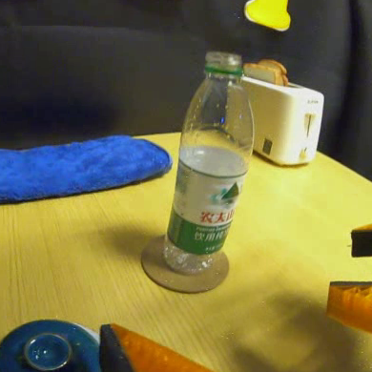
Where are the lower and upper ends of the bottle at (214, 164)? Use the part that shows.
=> (185, 274) and (223, 52)
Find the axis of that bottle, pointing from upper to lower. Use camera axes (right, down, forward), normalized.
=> (-0.15, 0.91, 0.38)
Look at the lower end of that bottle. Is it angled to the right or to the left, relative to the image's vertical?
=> left
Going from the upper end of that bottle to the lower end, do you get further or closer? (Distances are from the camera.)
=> further
